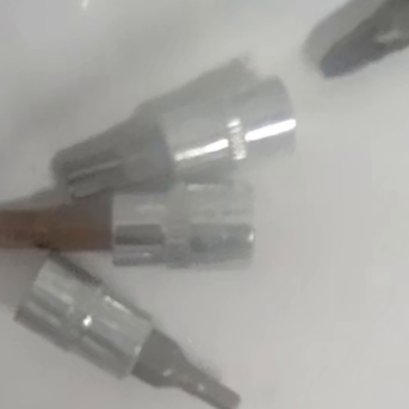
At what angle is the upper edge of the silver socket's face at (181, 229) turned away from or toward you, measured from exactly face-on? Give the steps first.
Normal (right, down, forward): x=0.15, y=-0.06, z=-0.99
Result: 2 degrees away

